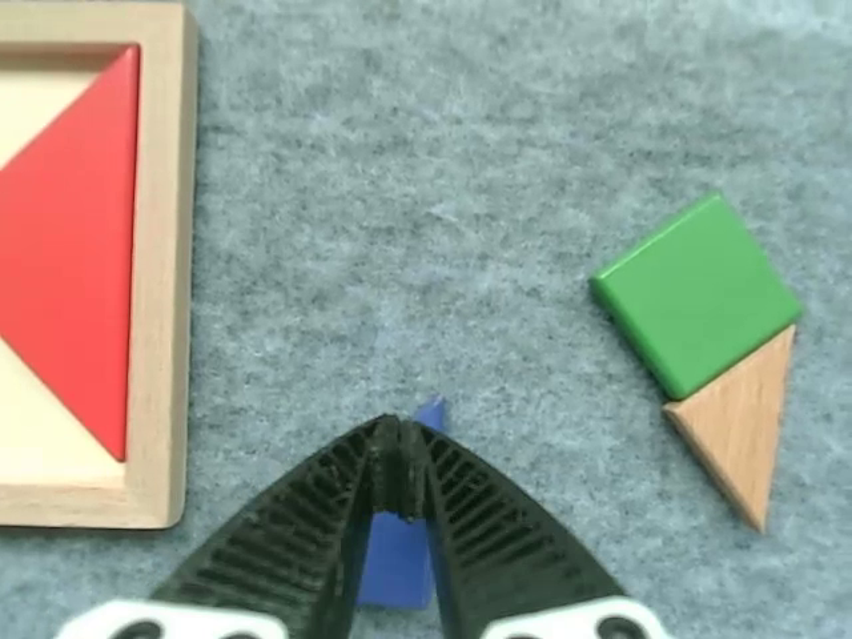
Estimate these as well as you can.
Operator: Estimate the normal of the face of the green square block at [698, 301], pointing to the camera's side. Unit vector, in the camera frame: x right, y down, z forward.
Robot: x=-0.01, y=-0.03, z=-1.00
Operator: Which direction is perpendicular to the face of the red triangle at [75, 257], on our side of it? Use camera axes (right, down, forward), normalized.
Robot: x=-0.01, y=-0.03, z=-1.00
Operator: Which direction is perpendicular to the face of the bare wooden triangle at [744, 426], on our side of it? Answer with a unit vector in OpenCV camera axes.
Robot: x=0.01, y=-0.03, z=-1.00
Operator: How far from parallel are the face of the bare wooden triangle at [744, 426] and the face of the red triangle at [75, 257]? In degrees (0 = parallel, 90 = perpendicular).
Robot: 1°
